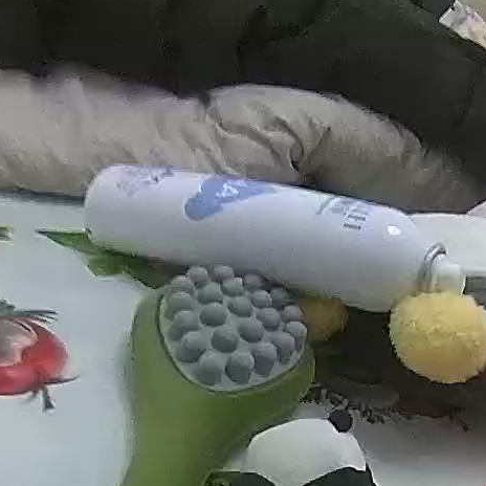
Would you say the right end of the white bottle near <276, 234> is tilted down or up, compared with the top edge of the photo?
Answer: down
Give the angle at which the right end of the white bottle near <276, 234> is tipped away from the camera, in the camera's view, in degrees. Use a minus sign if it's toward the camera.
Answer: -27
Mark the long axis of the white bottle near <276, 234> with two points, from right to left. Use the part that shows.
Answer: <464, 283> and <84, 200>
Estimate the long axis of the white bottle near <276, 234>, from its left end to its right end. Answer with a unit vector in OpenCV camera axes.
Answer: [0.86, 0.20, -0.46]
